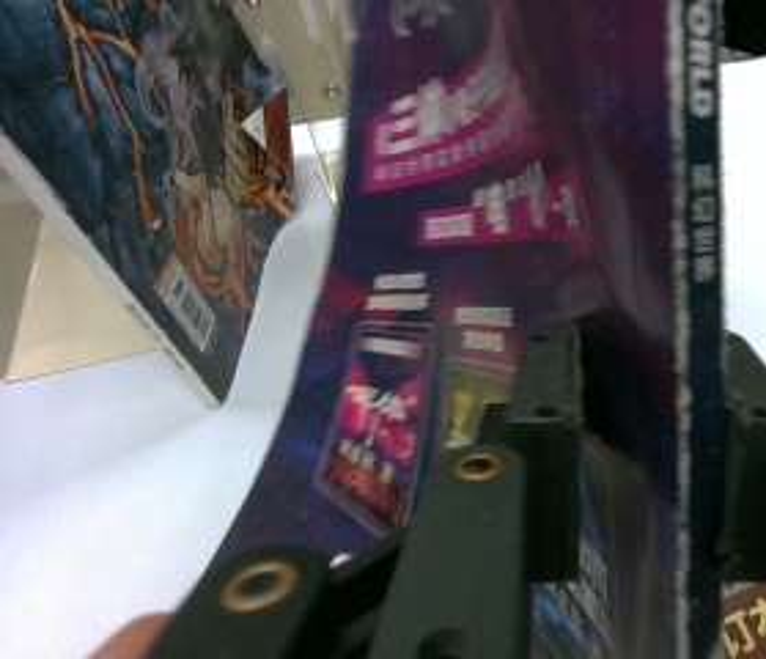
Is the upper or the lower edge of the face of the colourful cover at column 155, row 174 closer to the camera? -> Lower
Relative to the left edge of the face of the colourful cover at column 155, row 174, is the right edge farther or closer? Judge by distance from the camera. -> Farther
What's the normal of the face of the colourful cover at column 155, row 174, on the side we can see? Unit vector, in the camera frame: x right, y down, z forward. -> (0.98, -0.10, -0.20)
